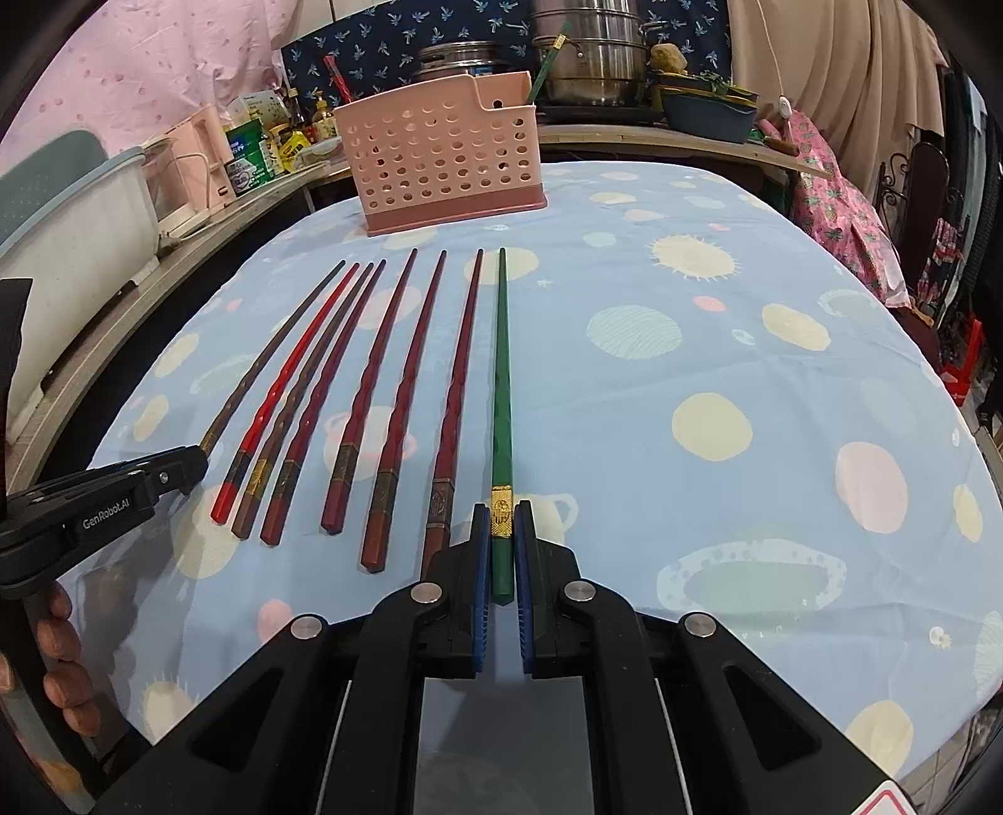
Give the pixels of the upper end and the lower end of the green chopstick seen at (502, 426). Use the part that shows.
(502, 247) and (502, 604)

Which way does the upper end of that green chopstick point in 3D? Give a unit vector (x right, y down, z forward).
x=0.00, y=-0.72, z=0.69

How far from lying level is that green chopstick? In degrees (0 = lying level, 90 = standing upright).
1 degree

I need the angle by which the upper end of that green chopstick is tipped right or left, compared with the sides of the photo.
0 degrees

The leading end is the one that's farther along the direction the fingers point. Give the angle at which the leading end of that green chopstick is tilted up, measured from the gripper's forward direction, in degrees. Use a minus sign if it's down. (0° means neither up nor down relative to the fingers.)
33

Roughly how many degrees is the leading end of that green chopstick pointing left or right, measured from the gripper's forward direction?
0 degrees

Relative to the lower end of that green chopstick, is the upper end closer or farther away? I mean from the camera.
Farther away

